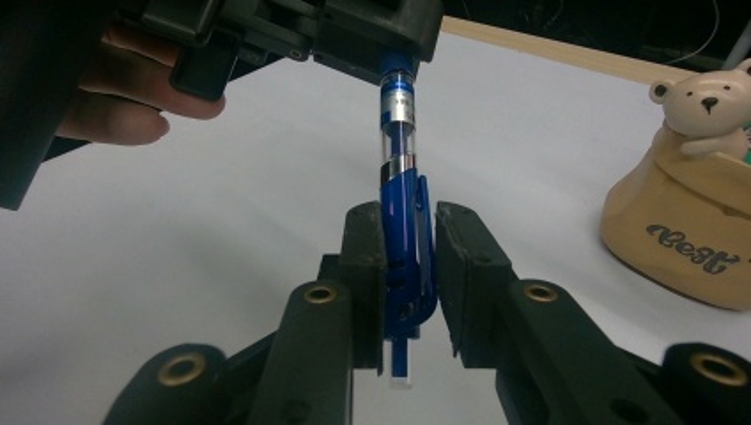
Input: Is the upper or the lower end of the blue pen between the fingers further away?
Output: The upper end.
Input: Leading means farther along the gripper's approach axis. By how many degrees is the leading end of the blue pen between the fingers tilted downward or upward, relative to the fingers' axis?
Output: 50° upward.
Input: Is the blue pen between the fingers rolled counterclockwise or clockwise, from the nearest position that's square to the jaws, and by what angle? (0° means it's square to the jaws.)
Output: 2° counterclockwise.
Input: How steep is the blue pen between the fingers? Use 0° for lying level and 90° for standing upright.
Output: 23°.
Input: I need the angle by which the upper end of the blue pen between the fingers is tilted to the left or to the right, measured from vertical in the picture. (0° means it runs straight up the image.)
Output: 3° to the left.
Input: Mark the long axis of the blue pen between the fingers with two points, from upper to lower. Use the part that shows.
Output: [395, 55] and [412, 386]
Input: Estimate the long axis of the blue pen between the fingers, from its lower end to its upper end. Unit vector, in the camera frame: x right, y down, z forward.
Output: (-0.02, -0.93, 0.37)
